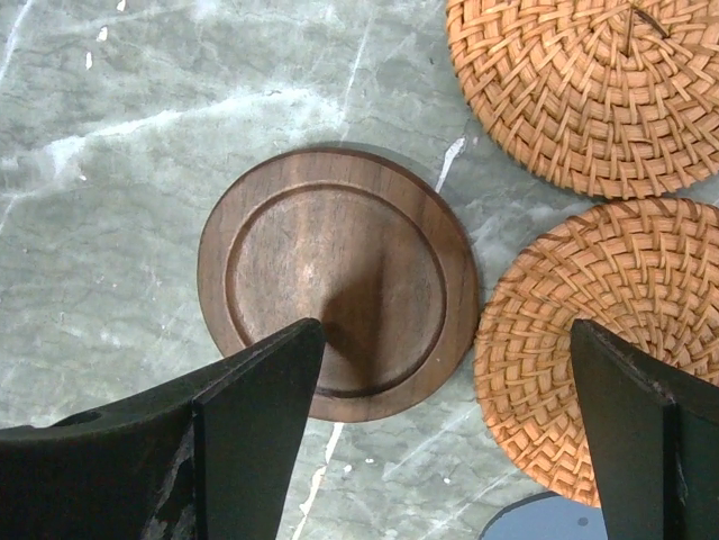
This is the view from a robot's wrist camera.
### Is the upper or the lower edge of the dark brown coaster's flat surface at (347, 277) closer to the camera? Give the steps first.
Normal (right, down, forward): [-0.25, 0.27, -0.93]
Result: Upper.

